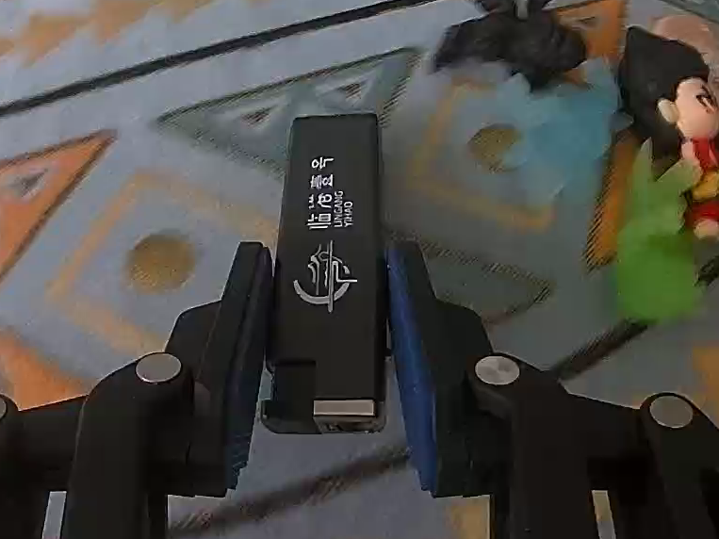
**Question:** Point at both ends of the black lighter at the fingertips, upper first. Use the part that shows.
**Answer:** (340, 111) and (320, 434)

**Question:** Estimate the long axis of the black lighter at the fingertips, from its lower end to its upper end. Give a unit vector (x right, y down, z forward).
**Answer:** (0.02, -0.85, 0.52)

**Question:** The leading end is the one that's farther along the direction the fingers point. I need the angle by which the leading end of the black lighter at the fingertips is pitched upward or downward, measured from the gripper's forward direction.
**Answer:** 28° up

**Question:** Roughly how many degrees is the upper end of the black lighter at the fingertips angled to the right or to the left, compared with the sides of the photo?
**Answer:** 4° right

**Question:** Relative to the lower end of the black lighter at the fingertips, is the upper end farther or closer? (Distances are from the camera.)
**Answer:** farther

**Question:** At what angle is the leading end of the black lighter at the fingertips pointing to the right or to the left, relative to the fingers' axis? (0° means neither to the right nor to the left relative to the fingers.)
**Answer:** 4° right

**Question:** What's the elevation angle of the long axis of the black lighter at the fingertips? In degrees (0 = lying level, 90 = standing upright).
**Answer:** 10°

